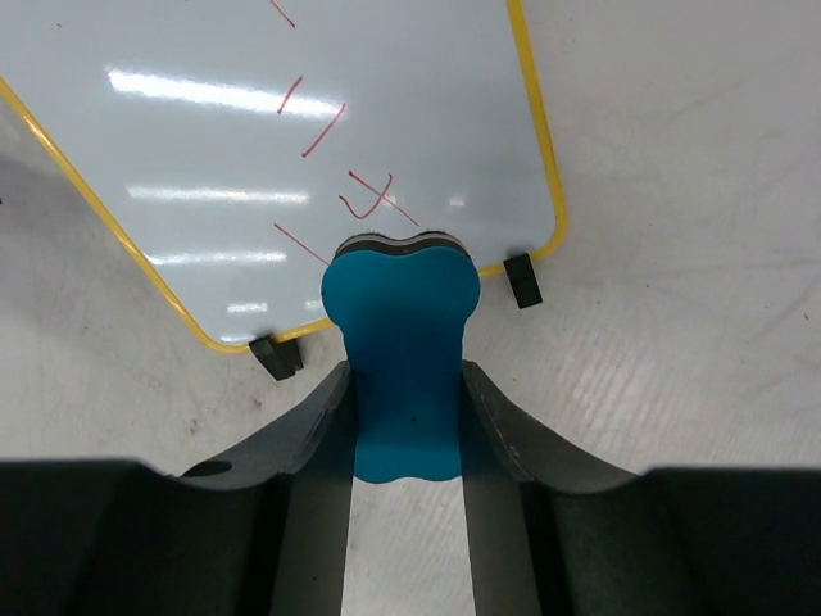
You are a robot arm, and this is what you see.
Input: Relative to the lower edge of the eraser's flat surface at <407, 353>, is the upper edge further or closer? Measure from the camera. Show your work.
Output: Normal (right, down, forward): (0.01, 0.34, -0.94)
Result: closer
